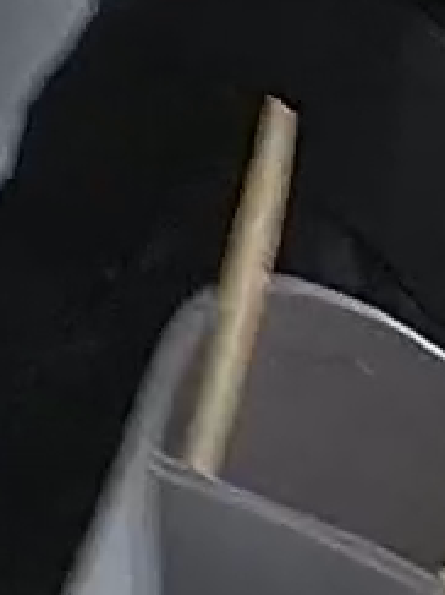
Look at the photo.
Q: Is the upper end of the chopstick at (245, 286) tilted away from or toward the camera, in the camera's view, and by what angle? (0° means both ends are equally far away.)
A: 5° away.
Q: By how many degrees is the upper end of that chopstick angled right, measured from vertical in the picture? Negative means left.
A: 13
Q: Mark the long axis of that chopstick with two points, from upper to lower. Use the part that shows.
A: (284, 100) and (196, 472)
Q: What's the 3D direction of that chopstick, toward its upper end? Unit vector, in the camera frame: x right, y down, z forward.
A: x=0.30, y=-0.95, z=0.07
